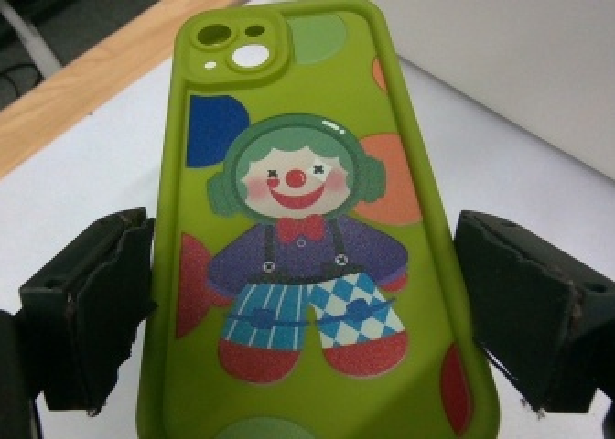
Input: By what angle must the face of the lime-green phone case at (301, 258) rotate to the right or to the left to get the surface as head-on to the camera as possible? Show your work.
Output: Normal (right, down, forward): [0.04, -0.42, -0.90]
Result: Turn it 2° to the left
